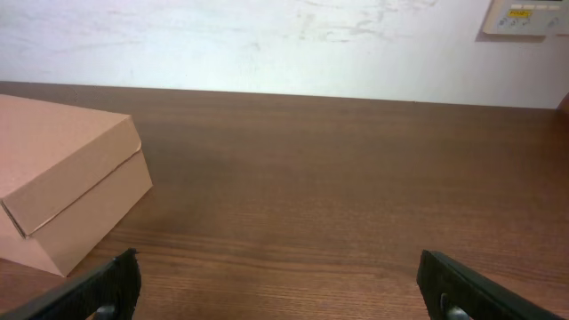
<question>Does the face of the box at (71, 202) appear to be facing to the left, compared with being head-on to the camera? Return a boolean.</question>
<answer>false</answer>
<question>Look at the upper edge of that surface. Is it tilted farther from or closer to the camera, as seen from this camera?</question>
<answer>closer</answer>
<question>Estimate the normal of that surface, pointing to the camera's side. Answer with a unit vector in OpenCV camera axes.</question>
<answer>[0.97, 0.19, -0.16]</answer>
